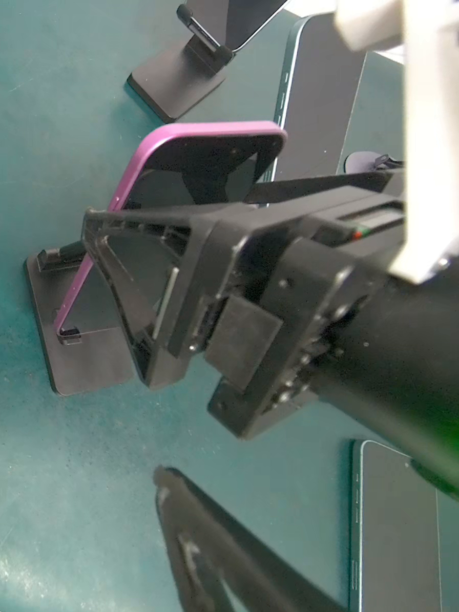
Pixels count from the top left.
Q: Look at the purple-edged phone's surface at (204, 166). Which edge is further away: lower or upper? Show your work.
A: Normal (right, down, forward): [0.50, 0.82, -0.30]
Result: lower
